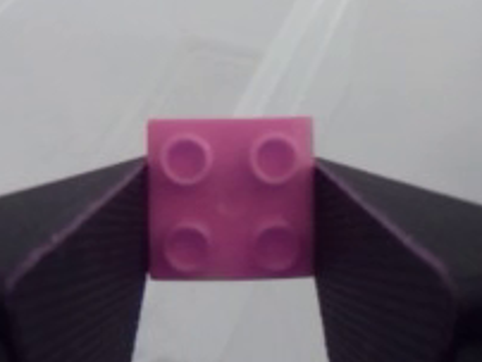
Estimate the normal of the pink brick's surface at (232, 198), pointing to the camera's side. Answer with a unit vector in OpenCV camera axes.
[0.03, 0.02, -1.00]
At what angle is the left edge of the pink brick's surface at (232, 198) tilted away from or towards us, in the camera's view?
1 degree towards.
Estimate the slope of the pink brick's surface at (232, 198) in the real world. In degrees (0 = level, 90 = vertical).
33 degrees.
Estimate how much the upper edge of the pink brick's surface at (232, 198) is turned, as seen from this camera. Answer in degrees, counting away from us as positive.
-3
